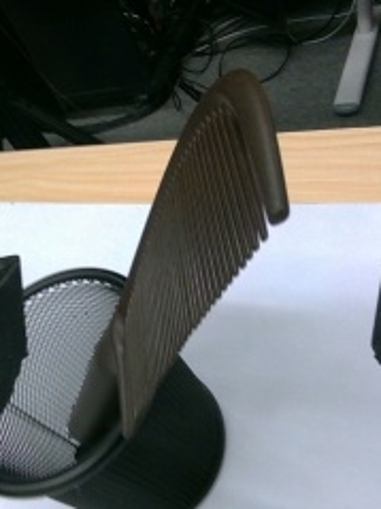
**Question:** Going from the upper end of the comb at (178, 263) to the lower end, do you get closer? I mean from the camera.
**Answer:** nope

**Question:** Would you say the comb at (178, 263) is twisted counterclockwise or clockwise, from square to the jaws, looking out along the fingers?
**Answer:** clockwise

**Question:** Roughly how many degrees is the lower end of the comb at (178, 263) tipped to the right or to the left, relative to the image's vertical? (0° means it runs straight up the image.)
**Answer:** 26° to the left

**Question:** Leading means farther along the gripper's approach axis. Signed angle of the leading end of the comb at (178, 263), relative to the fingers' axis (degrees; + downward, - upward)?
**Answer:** 61

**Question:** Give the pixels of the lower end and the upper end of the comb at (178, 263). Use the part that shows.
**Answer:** (90, 446) and (265, 79)

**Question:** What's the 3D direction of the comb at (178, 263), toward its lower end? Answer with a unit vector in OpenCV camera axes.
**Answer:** x=-0.33, y=0.66, z=0.68

